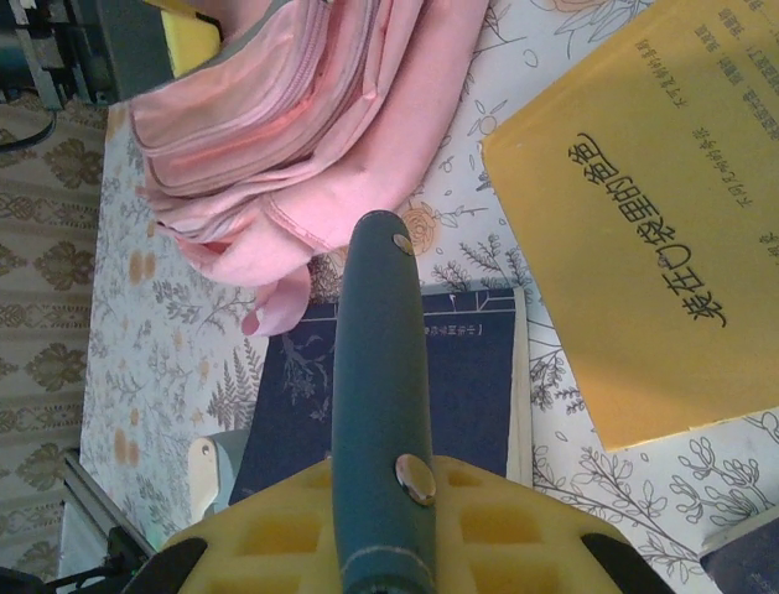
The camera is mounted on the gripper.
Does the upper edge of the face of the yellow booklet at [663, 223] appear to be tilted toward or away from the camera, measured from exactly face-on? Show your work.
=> Normal (right, down, forward): x=-0.67, y=-0.08, z=-0.74
Result: away
